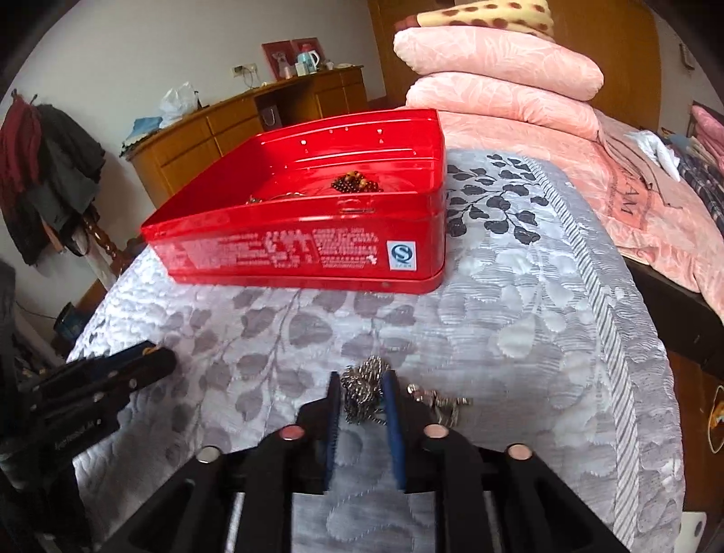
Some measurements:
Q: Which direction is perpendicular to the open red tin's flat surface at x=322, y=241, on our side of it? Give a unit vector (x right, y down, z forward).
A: [-0.22, 0.69, -0.69]
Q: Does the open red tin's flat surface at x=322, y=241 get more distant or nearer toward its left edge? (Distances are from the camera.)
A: More distant
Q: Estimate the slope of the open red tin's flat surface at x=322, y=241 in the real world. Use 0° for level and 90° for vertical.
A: 90 degrees
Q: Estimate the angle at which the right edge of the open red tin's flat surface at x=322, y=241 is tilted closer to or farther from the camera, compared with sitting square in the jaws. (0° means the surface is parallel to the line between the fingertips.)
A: Closer by 12 degrees
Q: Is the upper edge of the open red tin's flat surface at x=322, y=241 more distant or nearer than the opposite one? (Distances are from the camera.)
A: Nearer
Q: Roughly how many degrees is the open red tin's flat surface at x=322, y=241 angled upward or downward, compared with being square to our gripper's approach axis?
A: Down by 37 degrees
